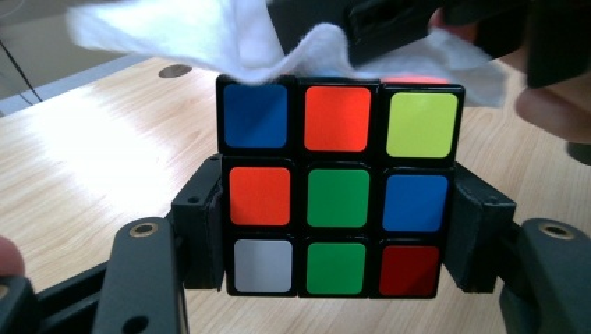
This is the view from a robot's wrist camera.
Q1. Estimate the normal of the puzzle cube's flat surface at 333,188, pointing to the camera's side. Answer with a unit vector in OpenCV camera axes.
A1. [-0.04, 0.18, -0.98]

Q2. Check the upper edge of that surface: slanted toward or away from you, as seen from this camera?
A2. Toward

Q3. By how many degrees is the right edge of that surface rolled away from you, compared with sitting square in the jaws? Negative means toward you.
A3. -2

